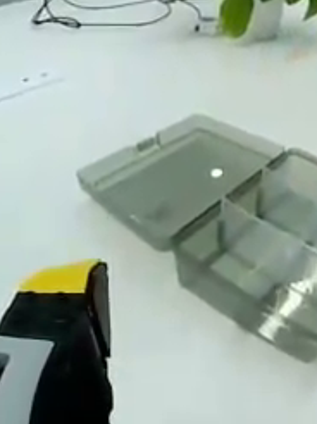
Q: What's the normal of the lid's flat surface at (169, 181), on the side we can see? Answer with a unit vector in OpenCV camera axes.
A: [-0.03, -0.75, -0.66]
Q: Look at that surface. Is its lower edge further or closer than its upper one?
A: closer
